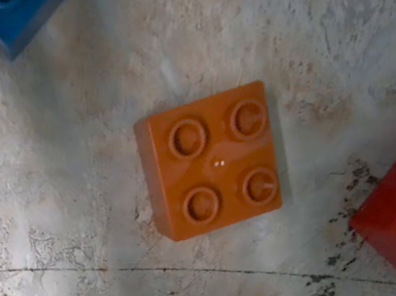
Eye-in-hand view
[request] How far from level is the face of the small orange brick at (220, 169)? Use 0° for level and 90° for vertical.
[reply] 2 degrees
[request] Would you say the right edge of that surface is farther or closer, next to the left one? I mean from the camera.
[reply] Farther
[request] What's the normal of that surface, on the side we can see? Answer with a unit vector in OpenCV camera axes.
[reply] (0.29, 0.00, -0.96)
